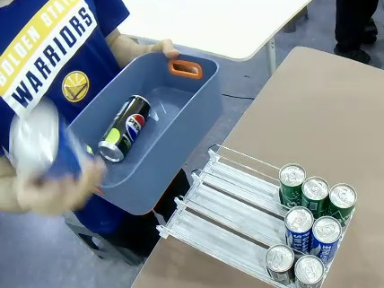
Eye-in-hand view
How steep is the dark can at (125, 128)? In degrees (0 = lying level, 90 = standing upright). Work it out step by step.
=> Ends: lower (107, 159); upper (144, 98)
Axis, upper to lower (right, down, forward): [-0.41, 0.80, -0.44]
Up: [-0.27, -0.60, -0.75]
Result: 2°.
